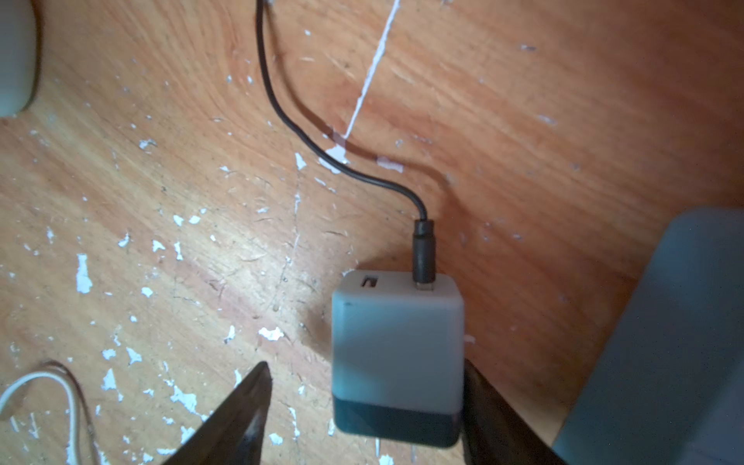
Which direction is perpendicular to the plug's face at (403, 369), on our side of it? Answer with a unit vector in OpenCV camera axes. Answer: (-0.15, 0.07, -0.99)
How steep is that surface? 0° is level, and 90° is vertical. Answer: 6°
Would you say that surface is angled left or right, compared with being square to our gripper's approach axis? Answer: Left
